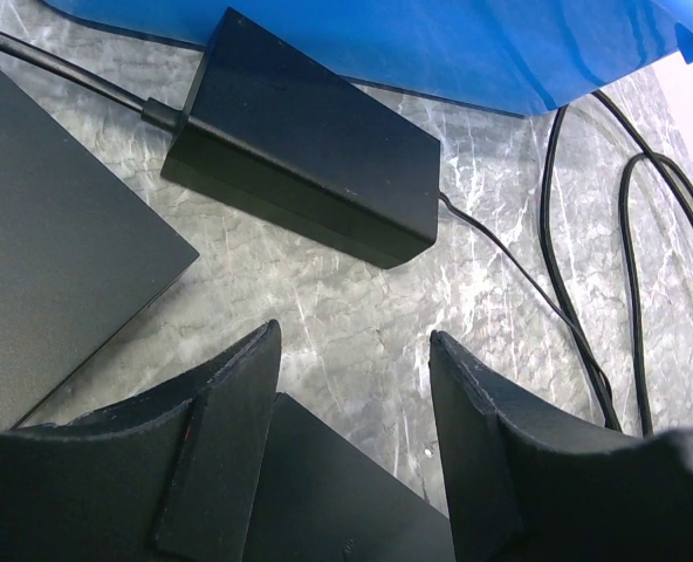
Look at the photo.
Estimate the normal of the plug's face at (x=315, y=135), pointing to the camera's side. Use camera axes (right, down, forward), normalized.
(0.53, -0.29, -0.80)
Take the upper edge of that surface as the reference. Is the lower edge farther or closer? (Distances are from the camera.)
Closer
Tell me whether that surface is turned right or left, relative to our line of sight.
Right
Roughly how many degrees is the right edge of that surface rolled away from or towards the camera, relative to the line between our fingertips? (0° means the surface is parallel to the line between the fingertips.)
35 degrees away
